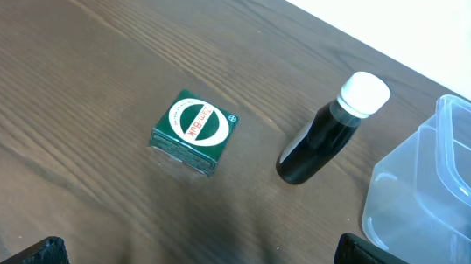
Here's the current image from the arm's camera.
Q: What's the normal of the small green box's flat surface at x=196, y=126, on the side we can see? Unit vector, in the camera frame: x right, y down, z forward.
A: [0.36, -0.61, -0.70]
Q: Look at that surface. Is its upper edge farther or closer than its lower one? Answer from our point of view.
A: Farther.
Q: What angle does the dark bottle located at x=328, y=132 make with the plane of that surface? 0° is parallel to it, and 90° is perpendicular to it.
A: 85°.
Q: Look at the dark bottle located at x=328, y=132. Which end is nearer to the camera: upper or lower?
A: Upper.
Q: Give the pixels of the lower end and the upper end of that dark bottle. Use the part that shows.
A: x=283, y=179 and x=379, y=79
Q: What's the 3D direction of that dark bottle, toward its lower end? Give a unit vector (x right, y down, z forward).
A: [-0.40, 0.66, 0.64]
